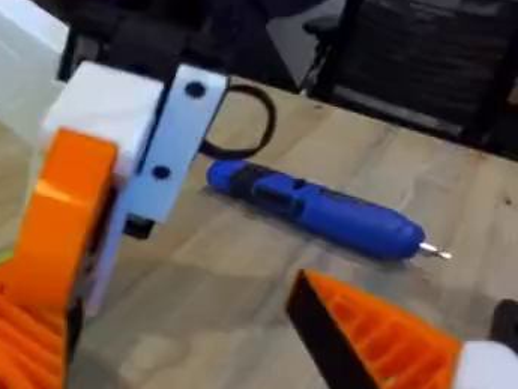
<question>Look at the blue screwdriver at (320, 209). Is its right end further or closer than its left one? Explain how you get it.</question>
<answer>Ends: right (449, 260); left (210, 167)
Axis, left to right (right, down, forward): (0.89, 0.40, -0.23)
Result: Closer.</answer>
